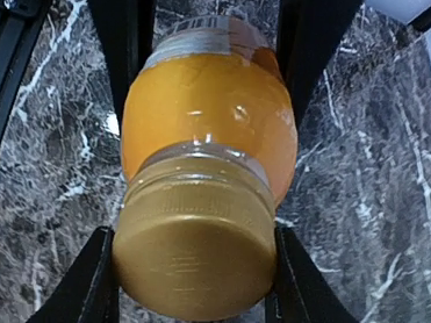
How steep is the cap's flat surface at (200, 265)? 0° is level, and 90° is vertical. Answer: 48°
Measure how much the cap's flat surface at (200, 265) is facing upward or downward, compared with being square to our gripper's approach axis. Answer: upward by 15°
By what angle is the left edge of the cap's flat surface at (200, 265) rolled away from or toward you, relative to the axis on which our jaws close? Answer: away from me by 2°
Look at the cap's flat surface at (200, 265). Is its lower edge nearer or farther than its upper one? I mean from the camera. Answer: farther
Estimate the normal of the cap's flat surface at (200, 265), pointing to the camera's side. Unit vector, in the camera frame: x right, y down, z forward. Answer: (0.02, 0.45, -0.89)
